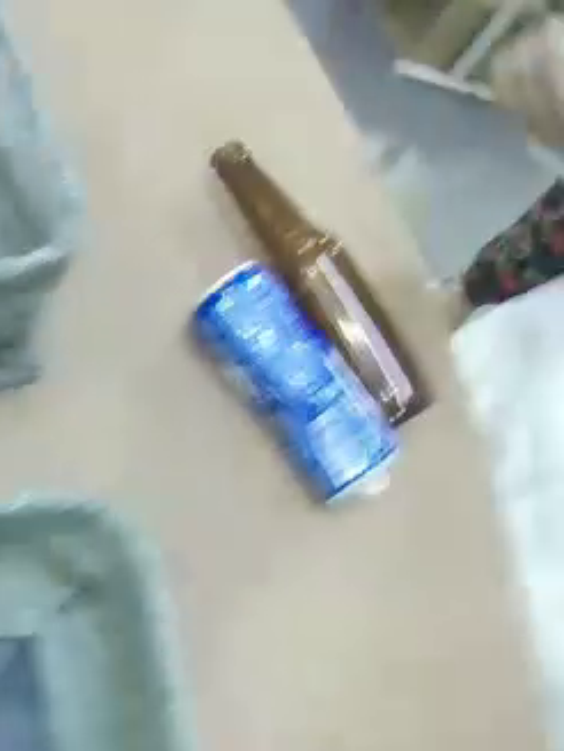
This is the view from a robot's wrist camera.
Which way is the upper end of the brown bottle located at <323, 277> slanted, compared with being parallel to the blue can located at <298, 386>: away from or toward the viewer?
Away
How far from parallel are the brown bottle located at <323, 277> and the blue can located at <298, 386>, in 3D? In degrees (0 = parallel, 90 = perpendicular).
14 degrees
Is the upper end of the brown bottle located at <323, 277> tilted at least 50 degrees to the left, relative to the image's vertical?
Nope
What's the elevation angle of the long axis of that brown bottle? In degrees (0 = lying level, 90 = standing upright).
6 degrees
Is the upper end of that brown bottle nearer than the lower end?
Nope
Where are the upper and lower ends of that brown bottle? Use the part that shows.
<217, 150> and <418, 413>
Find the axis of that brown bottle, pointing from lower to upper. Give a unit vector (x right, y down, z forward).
[-0.56, -0.80, 0.23]
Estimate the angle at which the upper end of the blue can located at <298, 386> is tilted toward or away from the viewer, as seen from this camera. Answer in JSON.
{"direction": "toward", "degrees": 2}
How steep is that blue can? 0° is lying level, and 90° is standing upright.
2 degrees
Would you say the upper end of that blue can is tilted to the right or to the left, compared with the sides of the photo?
Left
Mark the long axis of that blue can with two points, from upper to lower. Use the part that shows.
<217, 283> and <373, 493>
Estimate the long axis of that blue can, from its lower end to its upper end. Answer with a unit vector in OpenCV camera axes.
[-0.61, -0.79, -0.01]
